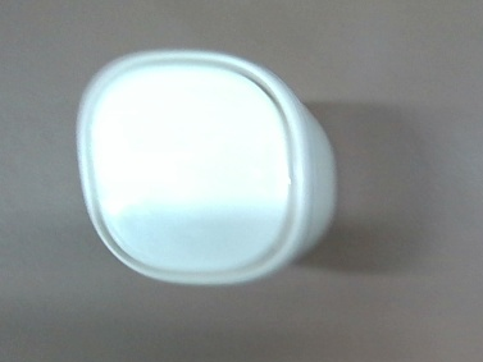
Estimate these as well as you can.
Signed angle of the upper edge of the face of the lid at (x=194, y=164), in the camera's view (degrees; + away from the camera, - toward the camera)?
-2
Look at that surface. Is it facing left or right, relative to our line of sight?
Left.
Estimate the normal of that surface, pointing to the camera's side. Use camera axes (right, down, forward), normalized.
x=-0.32, y=0.05, z=-0.95
